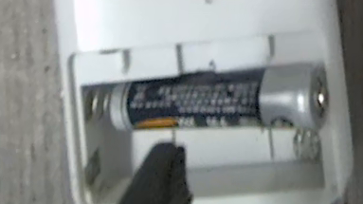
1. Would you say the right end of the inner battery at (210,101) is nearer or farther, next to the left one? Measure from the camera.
nearer
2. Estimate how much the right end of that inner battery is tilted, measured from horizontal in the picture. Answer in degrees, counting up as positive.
4
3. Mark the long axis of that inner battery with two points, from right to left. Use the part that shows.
(327,94) and (86,109)
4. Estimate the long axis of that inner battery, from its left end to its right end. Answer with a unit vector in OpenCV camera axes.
x=0.91, y=-0.02, z=-0.42
